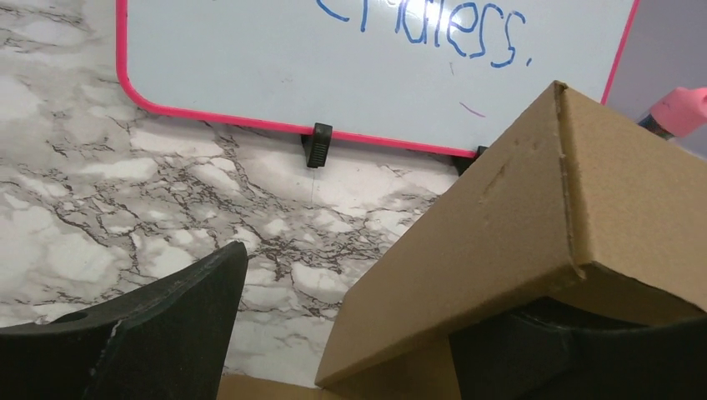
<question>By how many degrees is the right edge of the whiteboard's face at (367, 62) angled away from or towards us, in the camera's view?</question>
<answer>away from us by 20 degrees</answer>
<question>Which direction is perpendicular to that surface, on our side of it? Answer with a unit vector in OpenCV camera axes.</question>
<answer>[0.31, 0.27, -0.91]</answer>
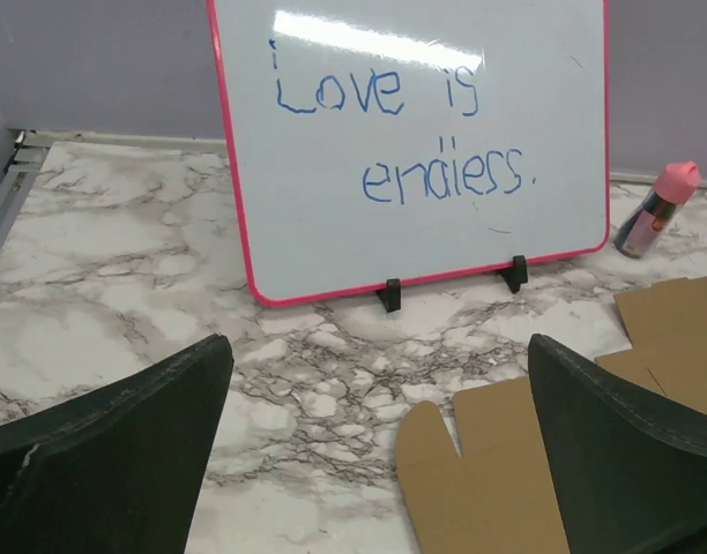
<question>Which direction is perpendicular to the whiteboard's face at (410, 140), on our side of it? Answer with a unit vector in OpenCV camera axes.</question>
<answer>[0.29, 0.14, -0.94]</answer>
